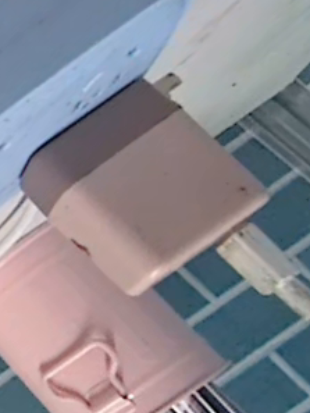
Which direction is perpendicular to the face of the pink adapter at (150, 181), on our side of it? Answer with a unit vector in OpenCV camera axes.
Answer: [0.22, -0.28, -0.93]
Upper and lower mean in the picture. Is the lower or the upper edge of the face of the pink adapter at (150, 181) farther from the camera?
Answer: Upper
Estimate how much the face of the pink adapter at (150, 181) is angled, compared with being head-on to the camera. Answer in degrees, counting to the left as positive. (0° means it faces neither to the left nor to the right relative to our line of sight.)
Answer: -13
